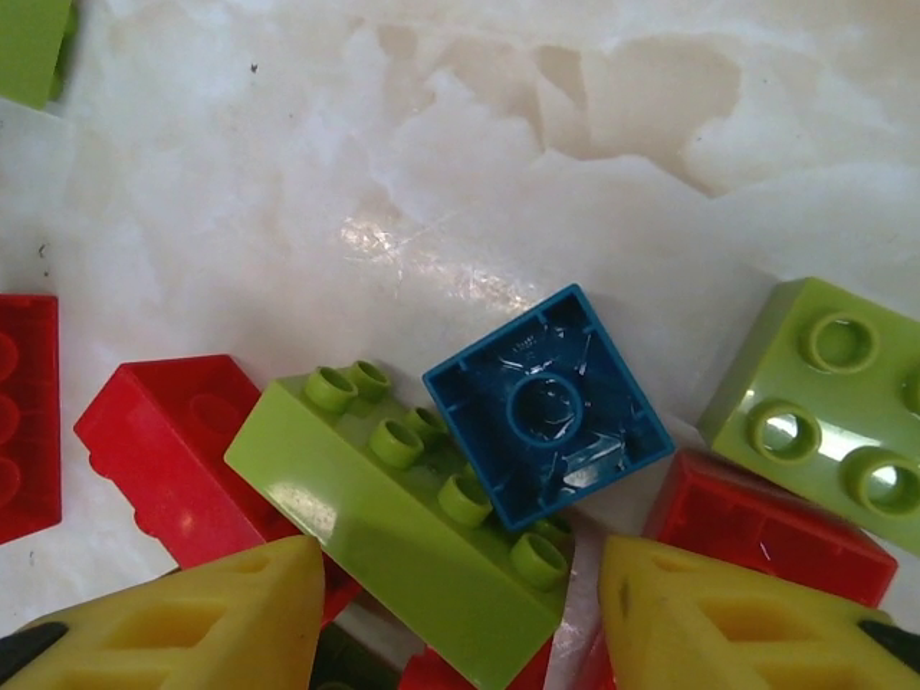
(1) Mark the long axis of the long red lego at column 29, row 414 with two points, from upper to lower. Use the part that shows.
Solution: column 27, row 295 and column 31, row 537
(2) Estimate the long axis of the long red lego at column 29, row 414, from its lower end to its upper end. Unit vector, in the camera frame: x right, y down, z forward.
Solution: x=0.03, y=-1.00, z=-0.04
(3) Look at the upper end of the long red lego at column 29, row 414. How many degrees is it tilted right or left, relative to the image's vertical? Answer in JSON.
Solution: {"direction": "left", "degrees": 1}
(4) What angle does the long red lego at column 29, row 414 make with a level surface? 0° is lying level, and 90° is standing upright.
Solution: 0°
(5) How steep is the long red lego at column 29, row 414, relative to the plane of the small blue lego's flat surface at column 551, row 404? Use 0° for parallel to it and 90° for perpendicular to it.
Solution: 2°
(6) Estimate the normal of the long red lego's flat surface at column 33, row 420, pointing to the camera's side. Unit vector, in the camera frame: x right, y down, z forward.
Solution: x=0.94, y=0.04, z=-0.35
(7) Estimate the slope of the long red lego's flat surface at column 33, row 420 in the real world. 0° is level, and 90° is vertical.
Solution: 85°
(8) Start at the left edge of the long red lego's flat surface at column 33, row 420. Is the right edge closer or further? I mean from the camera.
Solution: Further
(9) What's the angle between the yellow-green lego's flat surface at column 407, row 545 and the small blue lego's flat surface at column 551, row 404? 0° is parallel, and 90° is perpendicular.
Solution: 3°
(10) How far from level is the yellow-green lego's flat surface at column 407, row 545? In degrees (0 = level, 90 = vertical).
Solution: 2°
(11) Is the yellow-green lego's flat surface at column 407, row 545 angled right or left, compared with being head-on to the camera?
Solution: Left
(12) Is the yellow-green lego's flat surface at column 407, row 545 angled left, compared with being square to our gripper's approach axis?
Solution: Yep
